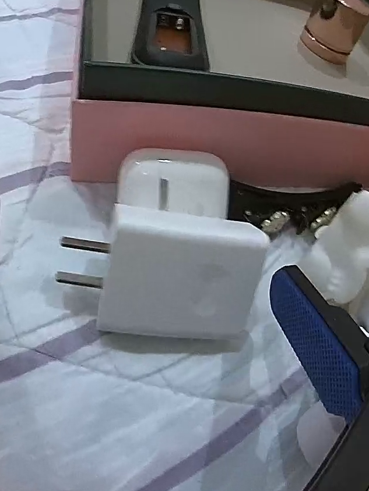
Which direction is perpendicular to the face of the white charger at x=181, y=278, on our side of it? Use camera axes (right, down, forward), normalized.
x=0.19, y=0.41, z=-0.89
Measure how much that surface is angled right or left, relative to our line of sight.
Right by 12°
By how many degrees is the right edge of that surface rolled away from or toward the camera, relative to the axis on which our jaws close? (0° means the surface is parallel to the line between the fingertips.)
0°
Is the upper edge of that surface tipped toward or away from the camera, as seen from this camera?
Toward the camera
